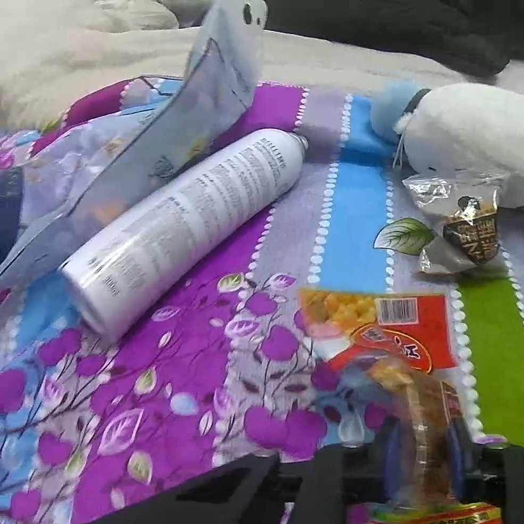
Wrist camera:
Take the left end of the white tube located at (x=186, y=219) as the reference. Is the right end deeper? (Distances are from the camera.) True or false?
True.
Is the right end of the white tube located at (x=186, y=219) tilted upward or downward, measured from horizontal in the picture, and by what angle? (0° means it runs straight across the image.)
Up by 39°.
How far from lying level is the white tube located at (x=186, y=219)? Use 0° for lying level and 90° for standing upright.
1°.
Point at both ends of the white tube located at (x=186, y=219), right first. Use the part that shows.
(x=303, y=137) and (x=82, y=317)
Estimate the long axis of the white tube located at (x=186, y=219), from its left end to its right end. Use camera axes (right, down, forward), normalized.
[0.60, -0.59, 0.55]
